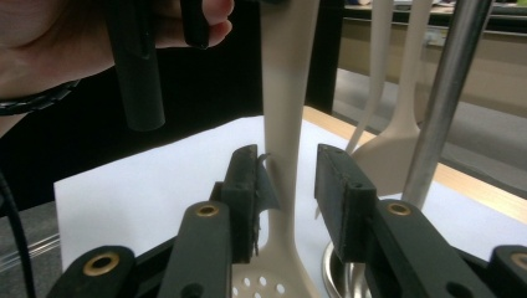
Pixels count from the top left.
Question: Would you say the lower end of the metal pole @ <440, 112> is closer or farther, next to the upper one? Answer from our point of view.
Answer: Farther.

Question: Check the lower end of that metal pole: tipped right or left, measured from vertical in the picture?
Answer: Left.

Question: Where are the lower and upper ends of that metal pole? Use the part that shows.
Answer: <411, 205> and <476, 0>

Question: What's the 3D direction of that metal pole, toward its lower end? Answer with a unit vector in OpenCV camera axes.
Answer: (0.05, 0.85, 0.52)

